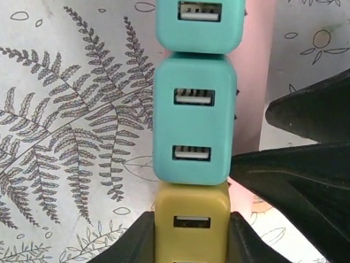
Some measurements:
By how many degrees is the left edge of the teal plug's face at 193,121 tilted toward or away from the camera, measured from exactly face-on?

4° away from the camera

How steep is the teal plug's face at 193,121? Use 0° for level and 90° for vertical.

1°

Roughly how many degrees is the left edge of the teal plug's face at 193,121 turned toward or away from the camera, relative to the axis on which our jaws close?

3° away from the camera

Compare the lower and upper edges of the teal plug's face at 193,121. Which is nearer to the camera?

the upper edge

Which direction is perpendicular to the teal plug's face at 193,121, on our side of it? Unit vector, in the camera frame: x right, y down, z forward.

[-0.10, 0.24, -0.96]

